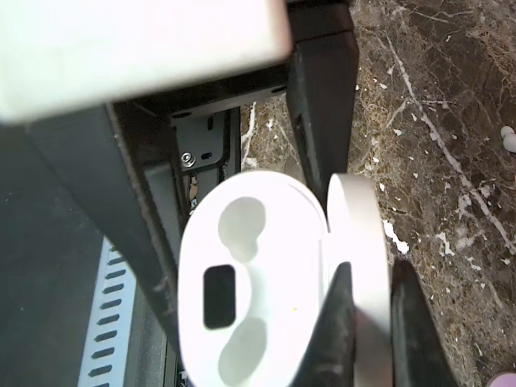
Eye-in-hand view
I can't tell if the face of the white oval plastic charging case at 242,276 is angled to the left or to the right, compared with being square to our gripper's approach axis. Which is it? To the right
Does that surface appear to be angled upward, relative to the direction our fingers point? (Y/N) Y
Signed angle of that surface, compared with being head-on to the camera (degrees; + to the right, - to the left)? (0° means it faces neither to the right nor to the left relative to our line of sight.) 3
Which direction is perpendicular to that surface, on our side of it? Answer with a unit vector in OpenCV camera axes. [0.07, 0.04, -1.00]
